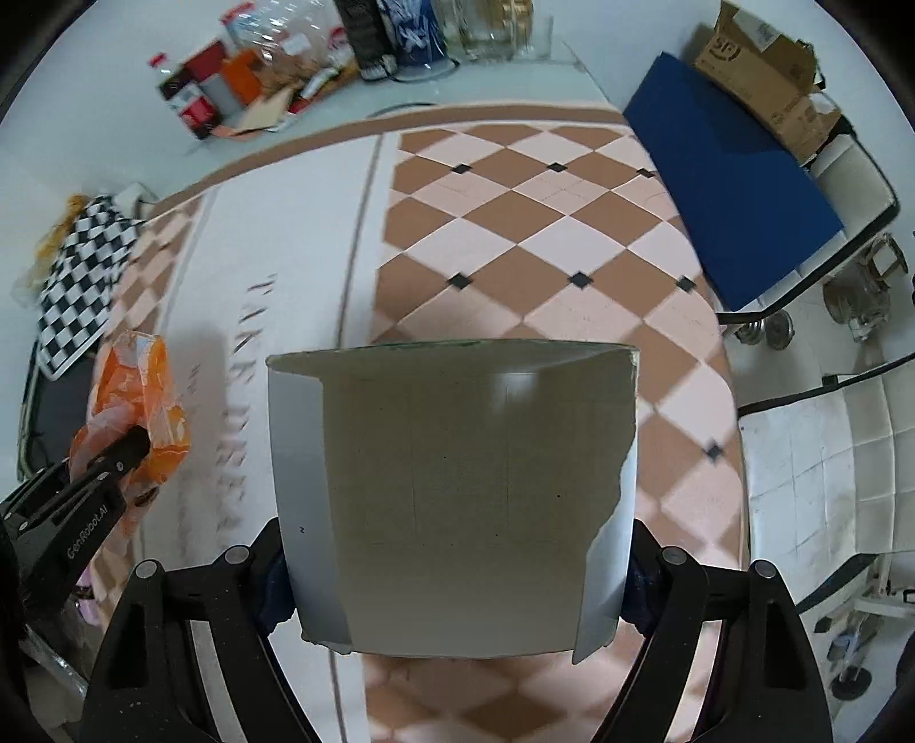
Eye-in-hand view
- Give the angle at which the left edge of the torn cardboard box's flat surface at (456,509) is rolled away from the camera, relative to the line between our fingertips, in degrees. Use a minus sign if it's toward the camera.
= 1
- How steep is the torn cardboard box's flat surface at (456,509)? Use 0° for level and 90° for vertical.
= 18 degrees.
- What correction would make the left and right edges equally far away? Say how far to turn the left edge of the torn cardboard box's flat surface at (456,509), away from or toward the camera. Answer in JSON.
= {"turn": "toward", "degrees": 2}
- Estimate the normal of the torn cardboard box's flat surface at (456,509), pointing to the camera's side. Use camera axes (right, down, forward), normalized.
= [-0.02, -0.08, -1.00]
